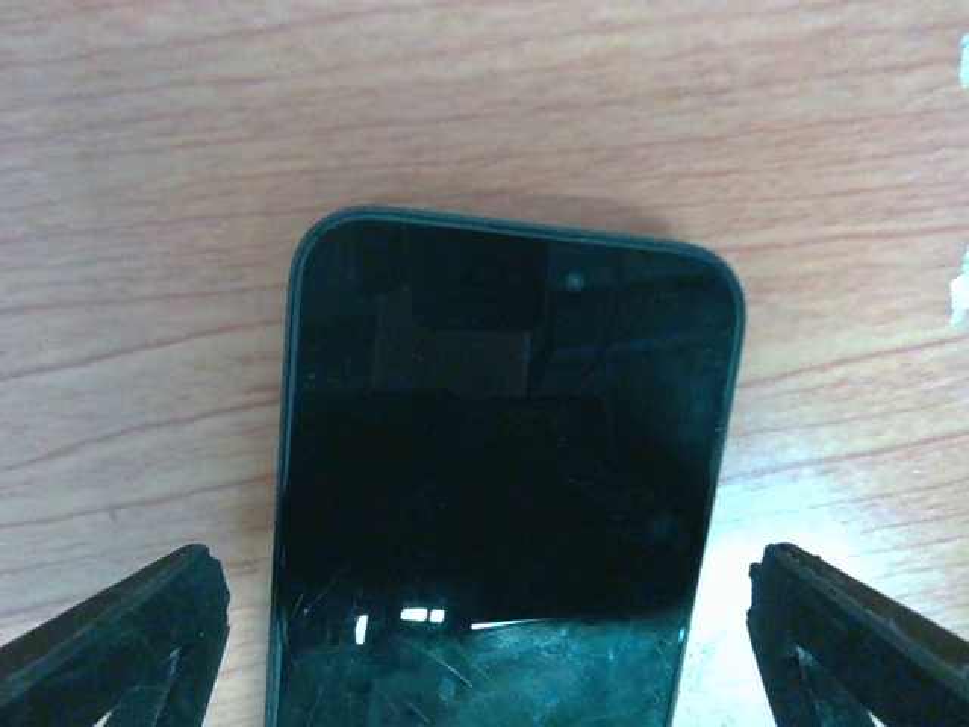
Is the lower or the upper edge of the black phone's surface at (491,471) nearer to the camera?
Upper

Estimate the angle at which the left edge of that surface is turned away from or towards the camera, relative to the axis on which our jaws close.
Towards by 5°

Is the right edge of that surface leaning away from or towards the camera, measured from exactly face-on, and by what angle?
Away by 6°

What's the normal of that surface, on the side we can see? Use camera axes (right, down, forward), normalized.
(0.08, 0.15, -0.99)

